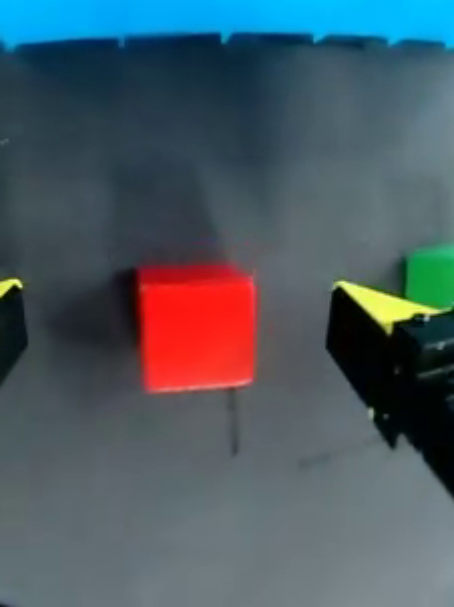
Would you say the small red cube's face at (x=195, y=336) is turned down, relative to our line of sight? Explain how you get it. Normal (right, down, forward): [0.23, 0.23, -0.95]
Result: Yes
